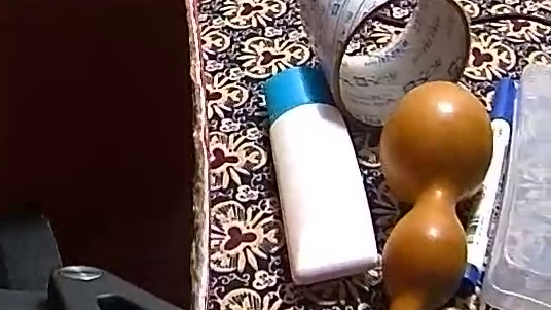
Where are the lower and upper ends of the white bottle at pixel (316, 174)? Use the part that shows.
(334, 282) and (291, 67)
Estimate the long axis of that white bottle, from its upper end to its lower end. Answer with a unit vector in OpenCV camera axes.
[0.16, 0.74, -0.66]
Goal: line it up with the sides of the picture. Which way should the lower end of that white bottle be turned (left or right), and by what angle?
turn it 11° left
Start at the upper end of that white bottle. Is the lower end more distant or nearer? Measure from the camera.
nearer
